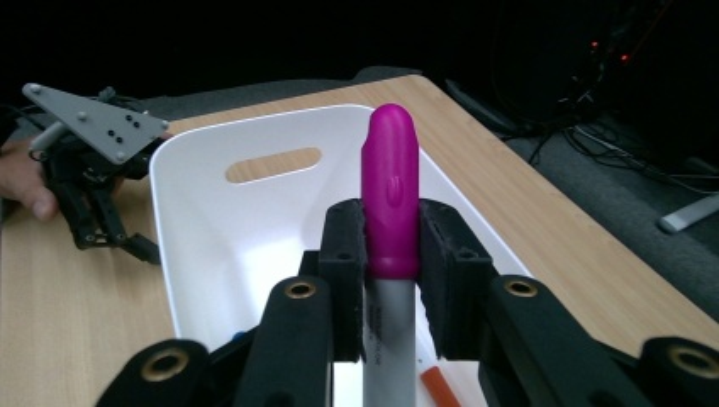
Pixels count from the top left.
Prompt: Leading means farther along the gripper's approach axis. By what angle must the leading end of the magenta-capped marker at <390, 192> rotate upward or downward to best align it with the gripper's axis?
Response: turn it 56° down

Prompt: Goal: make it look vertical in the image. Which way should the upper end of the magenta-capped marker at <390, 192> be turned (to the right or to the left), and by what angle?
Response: 0°

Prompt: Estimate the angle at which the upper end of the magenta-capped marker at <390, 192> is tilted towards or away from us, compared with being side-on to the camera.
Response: 20° away

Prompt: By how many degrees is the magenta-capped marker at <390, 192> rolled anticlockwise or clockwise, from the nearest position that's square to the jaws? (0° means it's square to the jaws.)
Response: 2° clockwise

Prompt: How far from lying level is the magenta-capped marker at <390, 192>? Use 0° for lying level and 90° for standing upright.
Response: 25°

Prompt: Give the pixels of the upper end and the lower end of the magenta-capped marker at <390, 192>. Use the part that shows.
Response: <390, 104> and <390, 278>

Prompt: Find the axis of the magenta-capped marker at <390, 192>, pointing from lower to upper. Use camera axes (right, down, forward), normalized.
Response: x=0.03, y=-0.96, z=0.29

